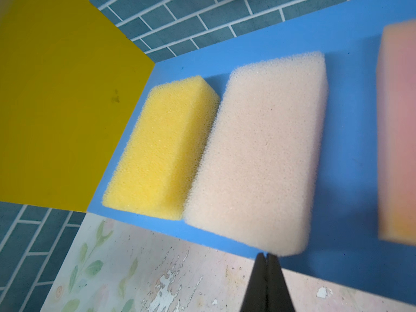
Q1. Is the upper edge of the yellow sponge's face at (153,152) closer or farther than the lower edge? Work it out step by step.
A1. Normal (right, down, forward): [-0.63, -0.38, -0.68]
Result: Farther

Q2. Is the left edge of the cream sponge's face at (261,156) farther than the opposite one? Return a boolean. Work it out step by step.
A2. Normal (right, down, forward): [-0.63, -0.38, -0.68]
Result: True

